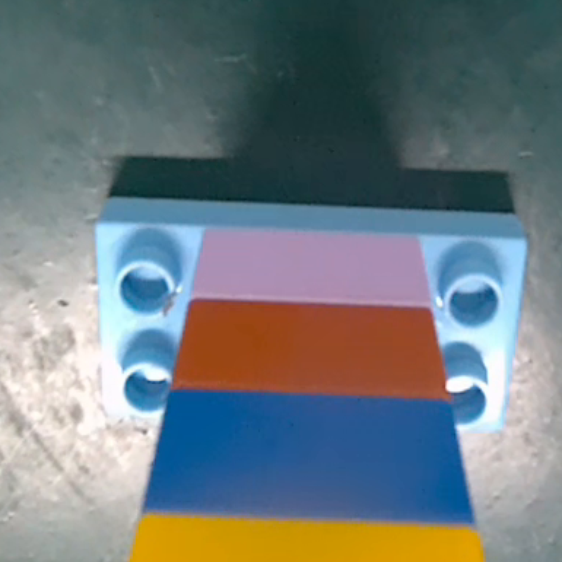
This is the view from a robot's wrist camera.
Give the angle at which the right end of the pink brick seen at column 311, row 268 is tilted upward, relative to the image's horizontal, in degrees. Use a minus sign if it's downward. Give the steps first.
Ends: right column 430, row 272; left column 194, row 263
Result: -2

